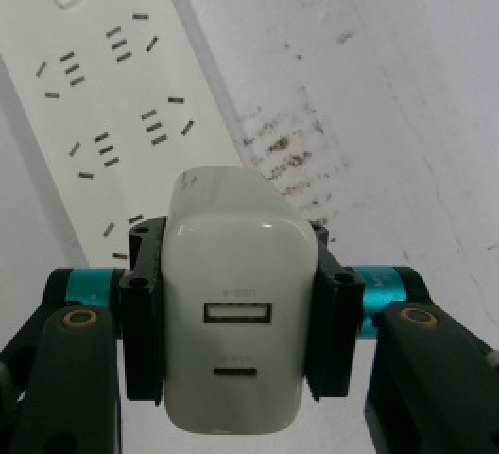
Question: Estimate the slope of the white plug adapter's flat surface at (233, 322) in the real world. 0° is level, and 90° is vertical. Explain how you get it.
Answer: Normal (right, down, forward): (0.13, 0.27, -0.95)
Up: (0.00, 0.06, -1.00)
Result: 14°

